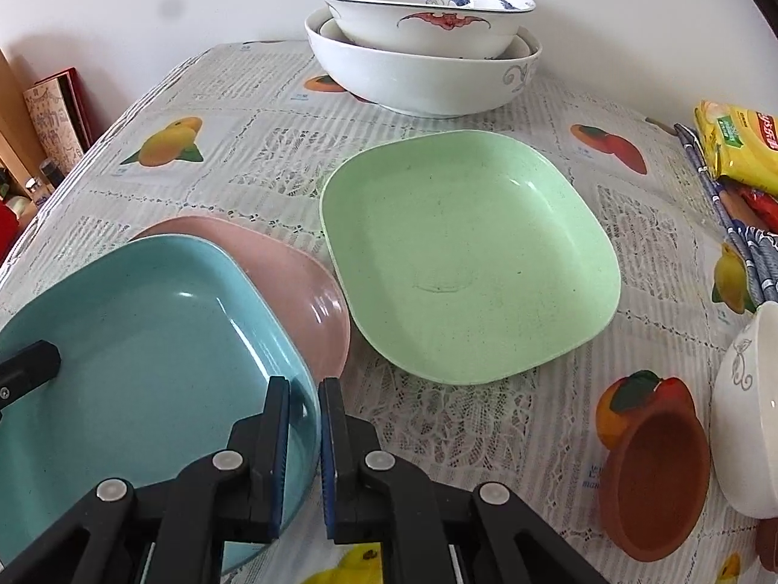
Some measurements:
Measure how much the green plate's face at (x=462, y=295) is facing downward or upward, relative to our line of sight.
31° up
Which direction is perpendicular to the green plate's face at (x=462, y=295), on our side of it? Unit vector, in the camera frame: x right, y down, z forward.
[0.05, -0.51, -0.86]
